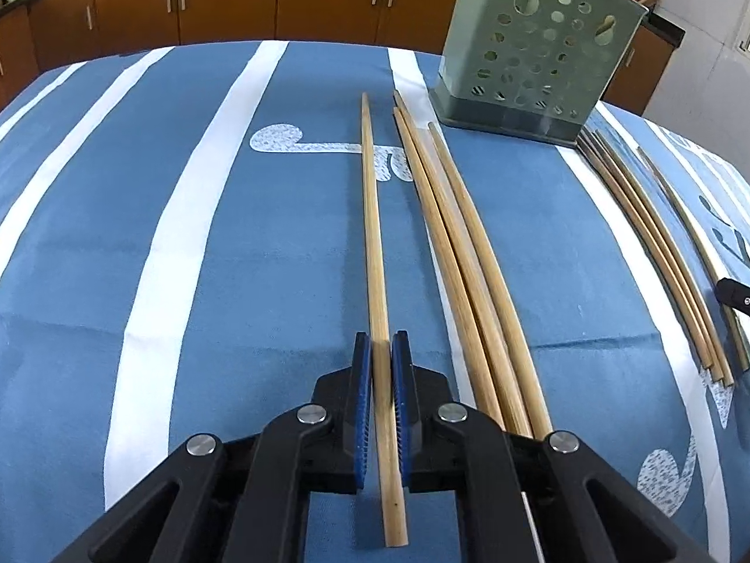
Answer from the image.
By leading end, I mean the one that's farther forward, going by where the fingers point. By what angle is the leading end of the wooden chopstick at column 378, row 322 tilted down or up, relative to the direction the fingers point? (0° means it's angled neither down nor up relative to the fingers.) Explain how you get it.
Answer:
Ends: upper column 364, row 93; lower column 395, row 547
Axis, lower to upper (right, down, forward): x=-0.05, y=-0.82, z=0.57
Fingers: x=0.01, y=-0.34, z=0.94
Result: up by 35 deg
